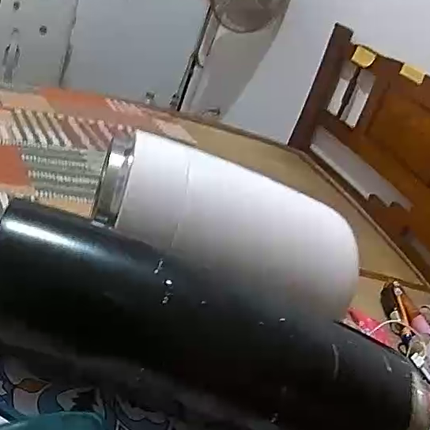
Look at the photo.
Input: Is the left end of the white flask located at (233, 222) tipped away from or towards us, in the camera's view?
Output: towards us
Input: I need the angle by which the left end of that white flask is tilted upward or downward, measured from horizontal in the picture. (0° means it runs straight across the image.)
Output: upward by 25°
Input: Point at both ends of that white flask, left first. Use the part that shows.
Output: (103, 169) and (356, 288)
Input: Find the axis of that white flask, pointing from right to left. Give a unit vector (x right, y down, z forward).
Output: (-0.90, -0.38, -0.22)
